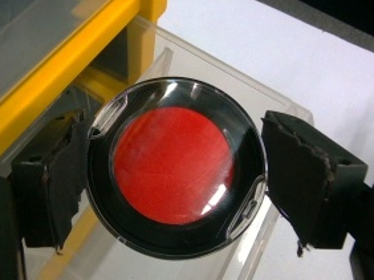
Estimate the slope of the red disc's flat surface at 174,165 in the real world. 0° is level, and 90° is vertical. 9 deg
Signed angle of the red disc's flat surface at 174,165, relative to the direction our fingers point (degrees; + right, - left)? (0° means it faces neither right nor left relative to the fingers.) 1
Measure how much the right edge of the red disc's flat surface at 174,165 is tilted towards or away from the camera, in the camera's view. 6 deg away
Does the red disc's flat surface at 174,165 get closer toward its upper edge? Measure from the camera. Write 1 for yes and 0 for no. 0
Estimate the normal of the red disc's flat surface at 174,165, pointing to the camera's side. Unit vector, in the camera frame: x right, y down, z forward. [0.14, -0.26, -0.96]
